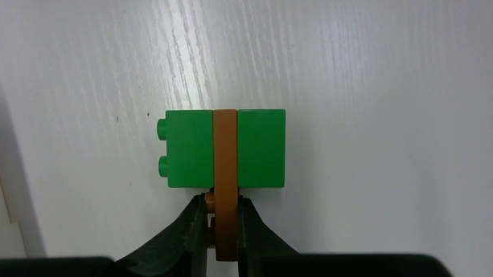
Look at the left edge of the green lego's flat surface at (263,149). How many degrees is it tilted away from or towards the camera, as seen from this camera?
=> towards the camera by 4°
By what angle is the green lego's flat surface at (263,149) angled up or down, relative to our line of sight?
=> down by 5°
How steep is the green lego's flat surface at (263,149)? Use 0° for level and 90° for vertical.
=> 4°
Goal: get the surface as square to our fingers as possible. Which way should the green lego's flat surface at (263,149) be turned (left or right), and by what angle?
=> turn it right by 1°
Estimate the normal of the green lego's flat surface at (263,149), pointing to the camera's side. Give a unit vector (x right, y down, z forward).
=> x=0.02, y=0.05, z=-1.00
